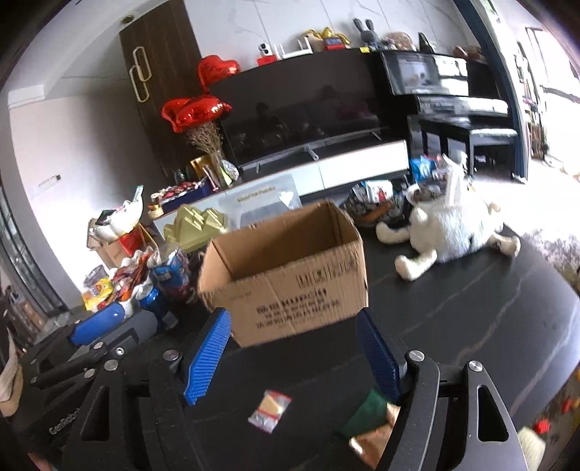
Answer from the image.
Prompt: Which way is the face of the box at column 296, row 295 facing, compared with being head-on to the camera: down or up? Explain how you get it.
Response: Normal (right, down, forward): x=0.14, y=0.52, z=-0.84
Result: down

